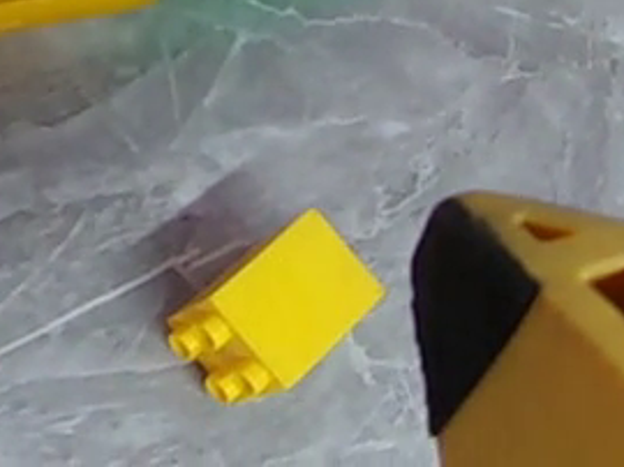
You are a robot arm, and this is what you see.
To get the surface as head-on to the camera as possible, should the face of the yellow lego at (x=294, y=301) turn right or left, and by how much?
turn it left by 27 degrees

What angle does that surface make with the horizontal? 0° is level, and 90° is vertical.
1 degree

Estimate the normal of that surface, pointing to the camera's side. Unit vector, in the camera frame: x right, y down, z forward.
(0.46, -0.27, -0.85)

